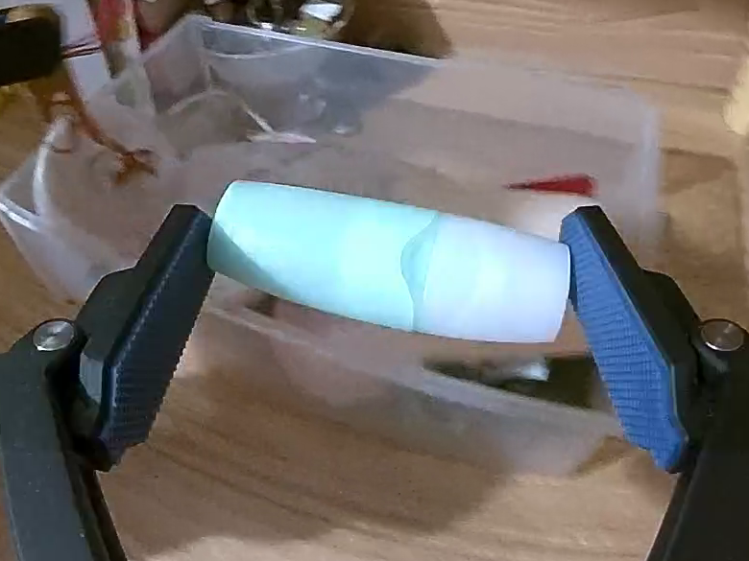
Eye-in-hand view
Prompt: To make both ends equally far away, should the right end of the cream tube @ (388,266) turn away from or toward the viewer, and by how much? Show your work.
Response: Ends: right (566,300); left (213,219)
Axis, left to right (right, down, forward): [0.97, 0.23, -0.10]
Result: turn it 5 degrees away from the viewer

